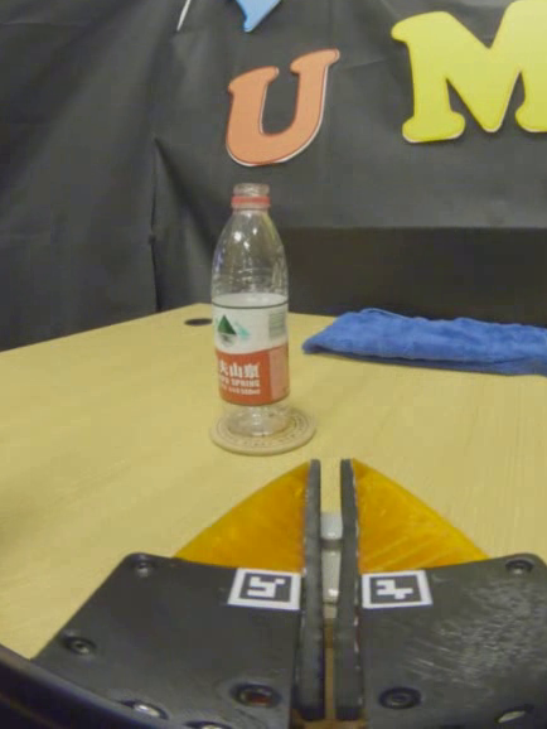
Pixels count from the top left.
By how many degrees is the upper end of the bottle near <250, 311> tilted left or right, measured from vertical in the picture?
Left by 3 degrees.
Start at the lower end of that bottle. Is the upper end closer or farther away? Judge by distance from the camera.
Closer.
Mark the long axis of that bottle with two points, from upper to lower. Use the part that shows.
<248, 184> and <260, 438>
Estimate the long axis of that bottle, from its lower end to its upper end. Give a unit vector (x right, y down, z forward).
[-0.04, -0.95, -0.32]
